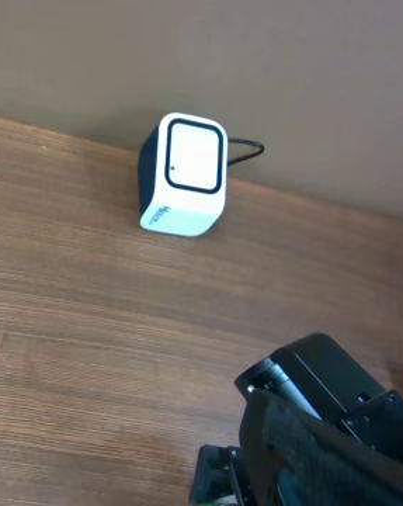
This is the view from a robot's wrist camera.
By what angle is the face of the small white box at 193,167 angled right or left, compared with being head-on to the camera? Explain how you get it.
Normal (right, down, forward): [0.52, -0.12, -0.84]
Result: right by 32°
